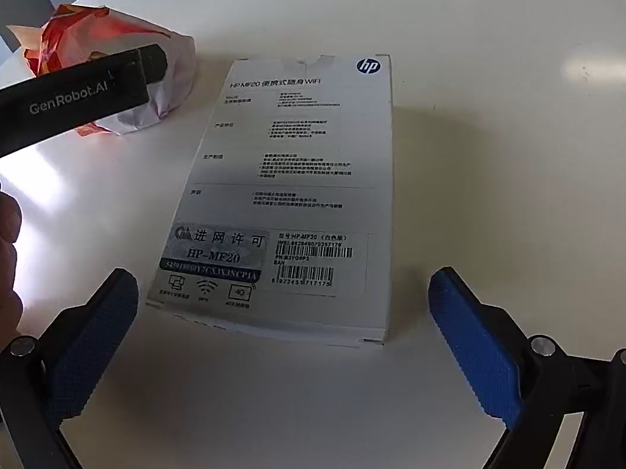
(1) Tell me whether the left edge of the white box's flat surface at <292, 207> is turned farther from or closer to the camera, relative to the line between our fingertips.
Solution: farther
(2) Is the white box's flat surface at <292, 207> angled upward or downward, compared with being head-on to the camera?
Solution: up
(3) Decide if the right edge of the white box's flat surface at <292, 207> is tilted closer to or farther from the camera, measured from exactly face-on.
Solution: closer
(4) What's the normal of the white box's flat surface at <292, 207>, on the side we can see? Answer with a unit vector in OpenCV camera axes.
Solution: [-0.16, -0.41, -0.90]
